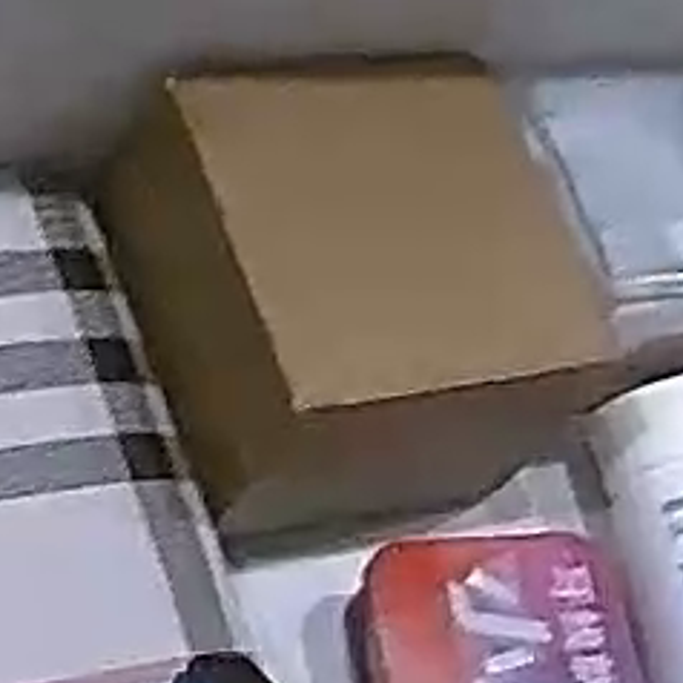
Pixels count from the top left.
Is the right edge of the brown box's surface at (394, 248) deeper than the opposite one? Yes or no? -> yes
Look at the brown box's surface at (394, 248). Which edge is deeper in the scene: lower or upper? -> upper
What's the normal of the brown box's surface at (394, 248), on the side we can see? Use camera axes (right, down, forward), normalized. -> [0.40, -0.47, -0.79]
